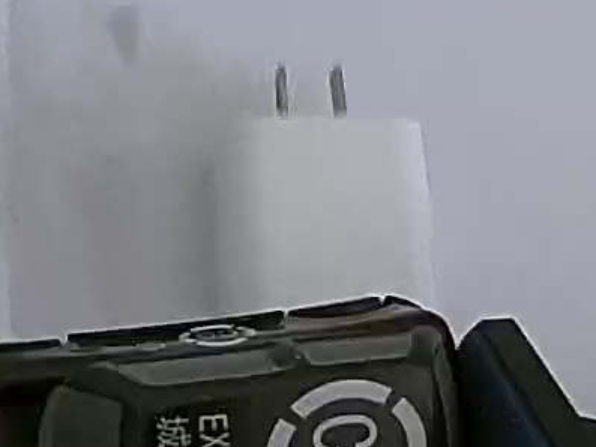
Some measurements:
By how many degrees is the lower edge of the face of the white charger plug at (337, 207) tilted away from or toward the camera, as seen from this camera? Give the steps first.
Normal (right, down, forward): (0.19, -0.24, -0.95)
Result: 15 deg toward
